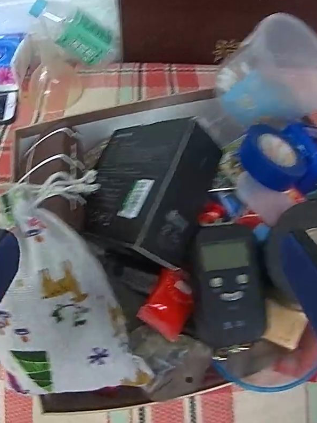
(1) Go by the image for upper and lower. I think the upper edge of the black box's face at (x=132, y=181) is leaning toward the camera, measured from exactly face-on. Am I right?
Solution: no
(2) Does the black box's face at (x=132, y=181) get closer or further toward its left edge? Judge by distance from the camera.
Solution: further
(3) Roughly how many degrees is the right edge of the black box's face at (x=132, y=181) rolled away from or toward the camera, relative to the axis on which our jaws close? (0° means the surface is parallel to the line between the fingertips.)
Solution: toward the camera by 39°
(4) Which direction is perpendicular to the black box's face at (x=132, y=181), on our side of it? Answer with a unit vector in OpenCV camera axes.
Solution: [-0.60, -0.45, -0.66]
